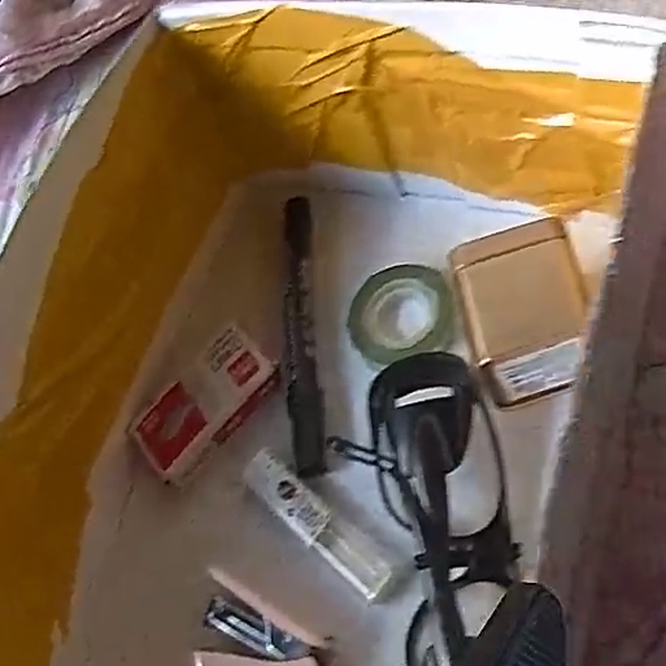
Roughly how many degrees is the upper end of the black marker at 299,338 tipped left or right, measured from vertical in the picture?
3° left
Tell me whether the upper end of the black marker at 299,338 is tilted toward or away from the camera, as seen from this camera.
away
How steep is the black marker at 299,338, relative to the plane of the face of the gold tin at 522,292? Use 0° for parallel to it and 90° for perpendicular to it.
4°
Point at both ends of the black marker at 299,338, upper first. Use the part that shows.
296,196 and 312,479
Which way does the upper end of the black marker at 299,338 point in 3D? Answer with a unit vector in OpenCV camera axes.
[-0.08, -0.86, 0.50]
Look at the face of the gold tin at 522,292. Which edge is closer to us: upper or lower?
lower
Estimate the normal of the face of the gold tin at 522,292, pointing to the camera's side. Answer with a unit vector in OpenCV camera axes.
[-0.33, -0.39, -0.86]
